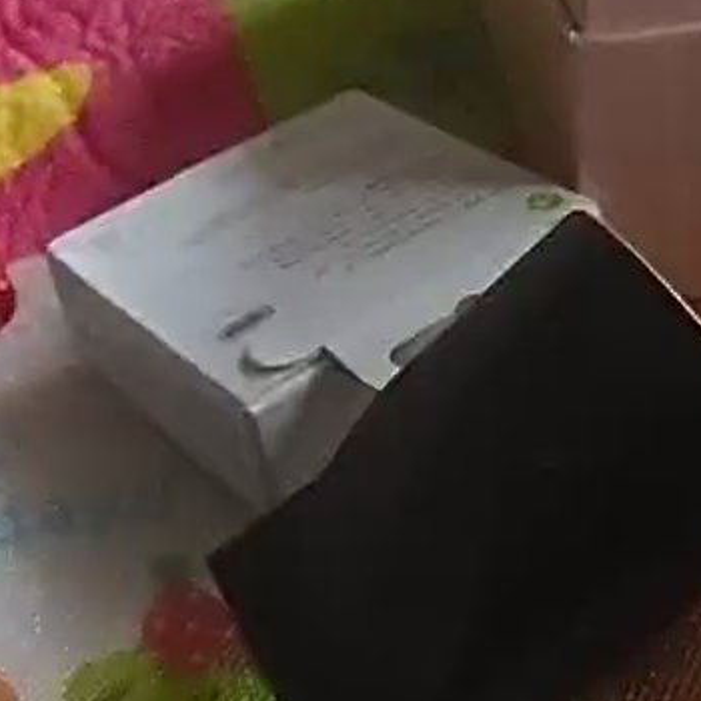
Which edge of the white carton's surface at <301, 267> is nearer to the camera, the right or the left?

right

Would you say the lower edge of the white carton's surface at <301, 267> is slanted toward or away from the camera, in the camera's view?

toward

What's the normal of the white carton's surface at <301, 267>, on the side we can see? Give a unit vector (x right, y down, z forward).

x=-0.21, y=-0.79, z=-0.57

